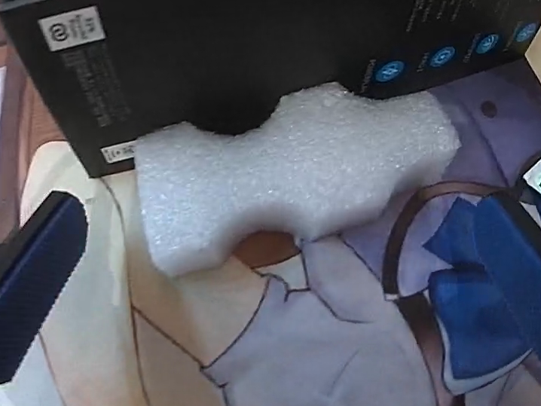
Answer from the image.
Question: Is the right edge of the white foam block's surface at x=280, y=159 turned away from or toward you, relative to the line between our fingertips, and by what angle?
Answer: away from me by 3°

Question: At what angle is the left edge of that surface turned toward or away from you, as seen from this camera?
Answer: toward me by 4°

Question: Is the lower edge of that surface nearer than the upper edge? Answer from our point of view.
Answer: yep

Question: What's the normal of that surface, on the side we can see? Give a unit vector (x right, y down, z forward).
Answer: [0.04, -0.36, -0.93]

